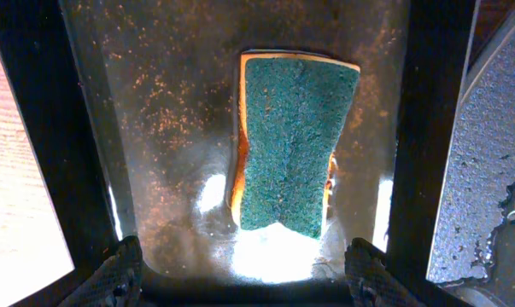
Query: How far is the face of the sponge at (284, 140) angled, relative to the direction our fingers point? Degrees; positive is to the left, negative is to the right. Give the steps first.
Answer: Normal (right, down, forward): x=0.01, y=0.33, z=-0.94
Fingers: x=-0.04, y=-0.44, z=0.90
Result: 2
